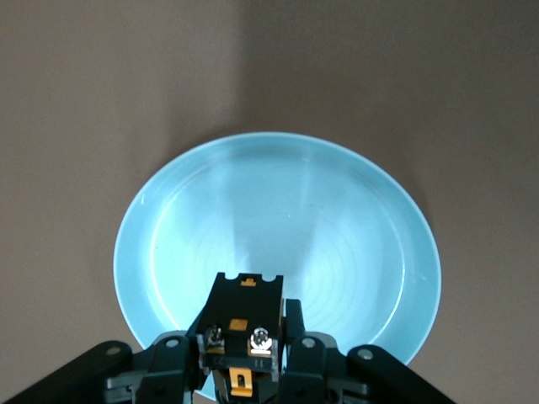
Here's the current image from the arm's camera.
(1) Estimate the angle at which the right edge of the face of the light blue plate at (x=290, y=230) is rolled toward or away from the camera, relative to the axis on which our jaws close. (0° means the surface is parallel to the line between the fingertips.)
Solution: Toward by 5 deg
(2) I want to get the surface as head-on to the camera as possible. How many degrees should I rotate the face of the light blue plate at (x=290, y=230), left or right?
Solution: Turn it right by 1 deg
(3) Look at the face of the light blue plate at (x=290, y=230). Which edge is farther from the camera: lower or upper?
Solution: Lower
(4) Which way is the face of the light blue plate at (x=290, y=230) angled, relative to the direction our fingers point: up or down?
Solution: Down
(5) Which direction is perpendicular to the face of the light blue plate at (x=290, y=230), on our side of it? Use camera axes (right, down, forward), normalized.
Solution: (-0.08, 0.34, -0.93)
